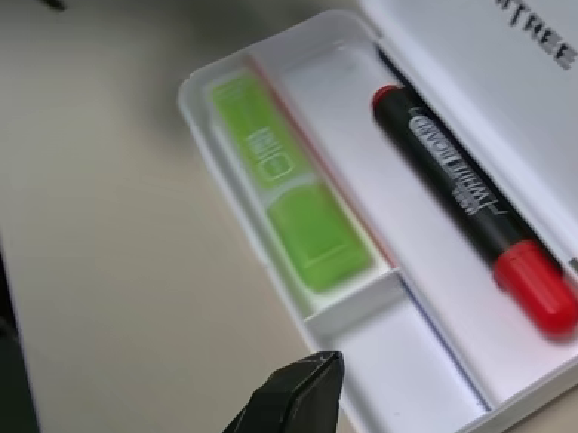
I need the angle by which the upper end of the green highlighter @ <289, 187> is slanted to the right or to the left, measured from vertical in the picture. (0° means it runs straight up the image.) 29° to the left.
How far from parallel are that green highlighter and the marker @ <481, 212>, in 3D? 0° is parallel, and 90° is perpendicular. 3°.
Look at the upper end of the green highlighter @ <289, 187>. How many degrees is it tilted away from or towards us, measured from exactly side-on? 43° away from us.
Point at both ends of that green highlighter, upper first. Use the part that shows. <230, 79> and <342, 283>
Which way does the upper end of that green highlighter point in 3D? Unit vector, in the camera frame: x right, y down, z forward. x=-0.35, y=-0.69, z=0.63
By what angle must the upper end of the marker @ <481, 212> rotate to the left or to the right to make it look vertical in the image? Turn it 39° to the right.
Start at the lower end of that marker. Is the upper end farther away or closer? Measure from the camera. Farther away.
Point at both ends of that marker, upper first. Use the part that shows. <381, 88> and <574, 329>
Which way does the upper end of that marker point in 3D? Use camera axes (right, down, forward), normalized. x=-0.39, y=-0.66, z=0.64
